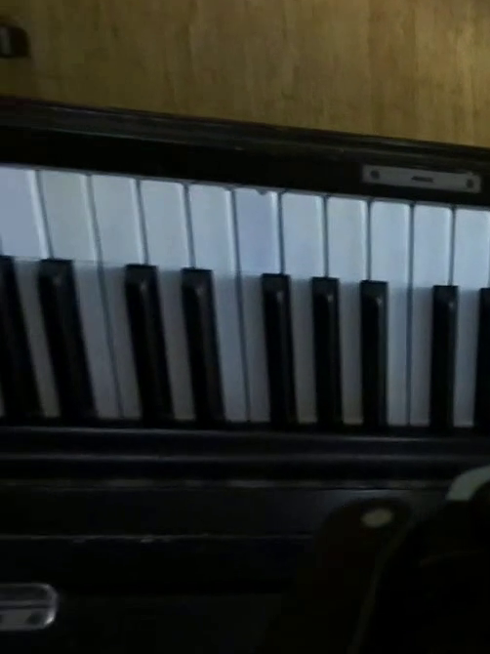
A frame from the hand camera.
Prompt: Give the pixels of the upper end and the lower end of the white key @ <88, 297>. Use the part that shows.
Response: <61, 170> and <113, 418>

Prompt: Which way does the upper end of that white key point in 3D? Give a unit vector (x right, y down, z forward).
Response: x=-0.10, y=-0.94, z=-0.33

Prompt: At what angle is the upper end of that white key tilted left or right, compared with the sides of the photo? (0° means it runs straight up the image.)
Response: 12° left

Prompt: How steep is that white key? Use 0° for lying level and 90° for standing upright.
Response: 3°

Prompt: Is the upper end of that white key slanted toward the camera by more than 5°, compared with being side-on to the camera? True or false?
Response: true

